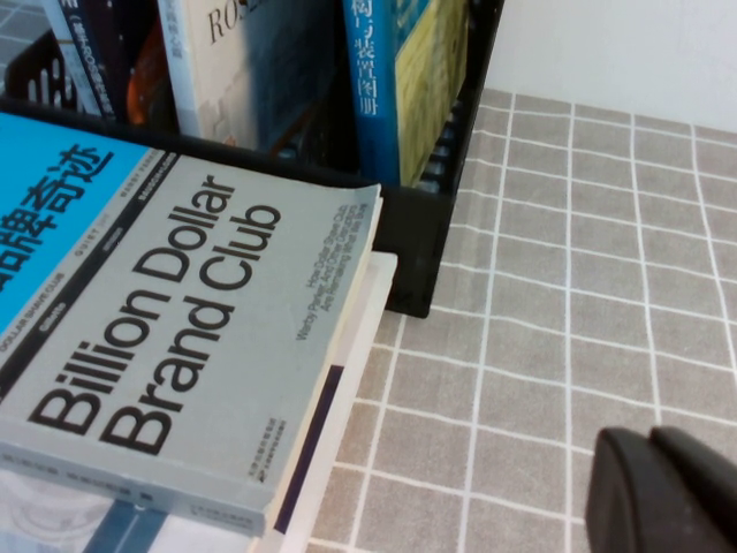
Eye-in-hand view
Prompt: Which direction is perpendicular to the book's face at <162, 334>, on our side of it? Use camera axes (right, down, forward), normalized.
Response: x=0.08, y=-0.68, z=-0.73

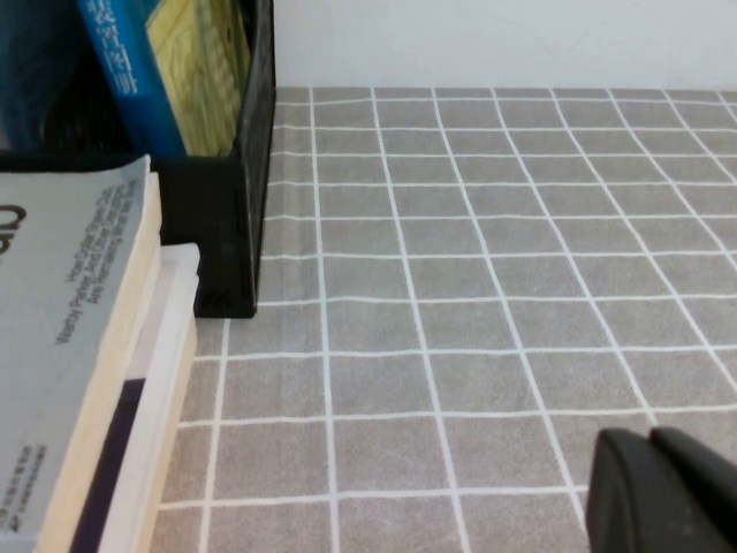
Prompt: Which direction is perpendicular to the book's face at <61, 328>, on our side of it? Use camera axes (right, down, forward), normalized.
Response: x=0.04, y=-0.76, z=-0.65

